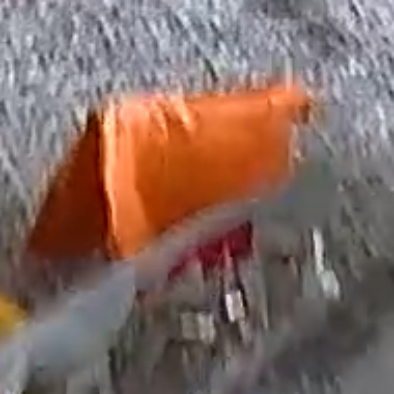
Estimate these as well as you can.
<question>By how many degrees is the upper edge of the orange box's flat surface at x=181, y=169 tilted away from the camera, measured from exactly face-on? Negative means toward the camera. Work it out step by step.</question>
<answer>Normal (right, down, forward): [0.50, -0.07, -0.86]
Result: 6</answer>
